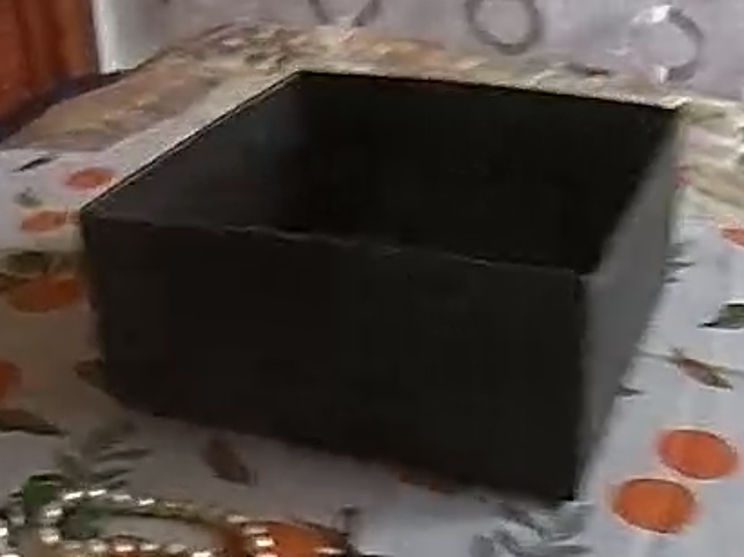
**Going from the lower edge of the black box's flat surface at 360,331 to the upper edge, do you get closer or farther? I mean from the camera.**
closer

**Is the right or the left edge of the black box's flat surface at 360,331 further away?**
left

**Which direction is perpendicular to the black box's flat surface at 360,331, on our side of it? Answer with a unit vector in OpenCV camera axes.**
(-0.38, 0.44, -0.81)

